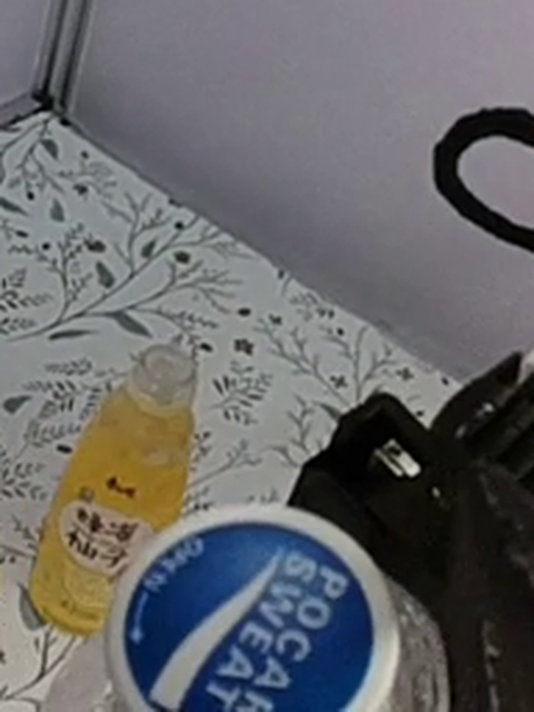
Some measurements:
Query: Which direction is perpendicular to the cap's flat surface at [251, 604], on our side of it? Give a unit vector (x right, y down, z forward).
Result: x=-0.04, y=-0.46, z=-0.89
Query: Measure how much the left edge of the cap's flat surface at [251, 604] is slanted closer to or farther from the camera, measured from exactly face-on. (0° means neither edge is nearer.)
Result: farther by 3°
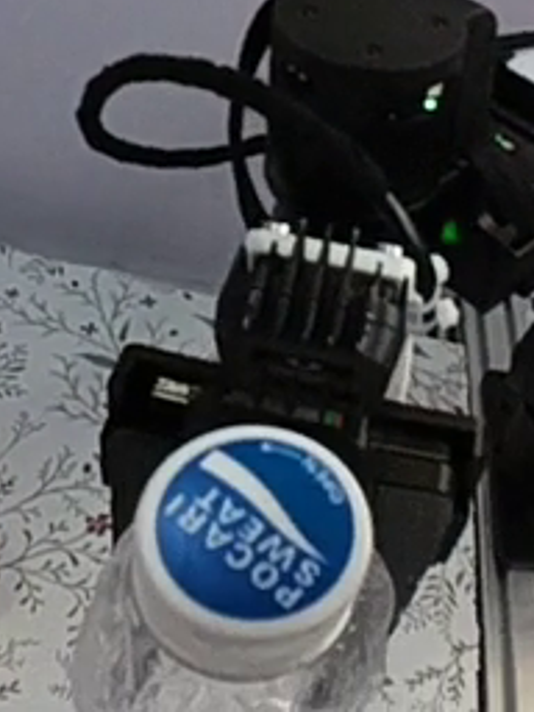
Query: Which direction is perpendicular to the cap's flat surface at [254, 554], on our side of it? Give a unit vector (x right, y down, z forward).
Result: x=0.12, y=-0.31, z=-0.94
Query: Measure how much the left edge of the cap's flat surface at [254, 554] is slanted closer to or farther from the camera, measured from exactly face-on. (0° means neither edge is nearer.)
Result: closer by 6°
